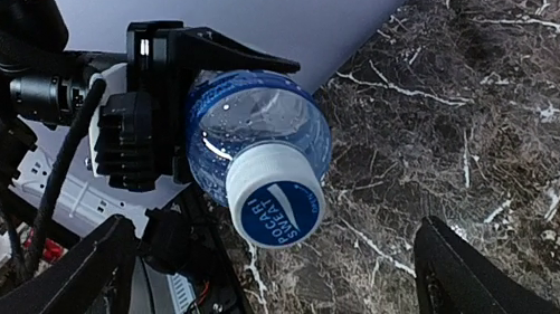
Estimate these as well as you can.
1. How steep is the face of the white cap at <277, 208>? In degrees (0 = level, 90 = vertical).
72 degrees
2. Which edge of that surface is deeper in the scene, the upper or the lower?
The lower edge
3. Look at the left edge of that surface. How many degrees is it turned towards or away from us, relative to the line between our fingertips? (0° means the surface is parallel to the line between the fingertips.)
9 degrees towards us
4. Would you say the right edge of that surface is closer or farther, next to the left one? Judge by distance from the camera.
Farther
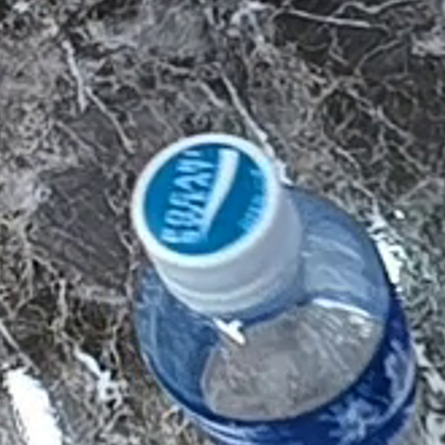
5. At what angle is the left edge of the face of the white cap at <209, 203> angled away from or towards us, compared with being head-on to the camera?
12 degrees away from us
